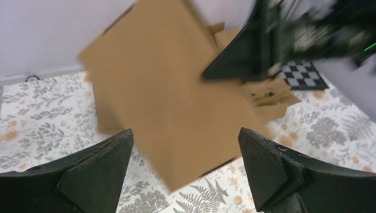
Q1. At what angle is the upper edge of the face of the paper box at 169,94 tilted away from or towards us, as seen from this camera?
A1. towards by 6°

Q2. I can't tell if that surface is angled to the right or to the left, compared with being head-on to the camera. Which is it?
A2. left

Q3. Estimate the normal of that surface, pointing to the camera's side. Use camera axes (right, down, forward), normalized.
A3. (-0.22, 0.16, -0.96)

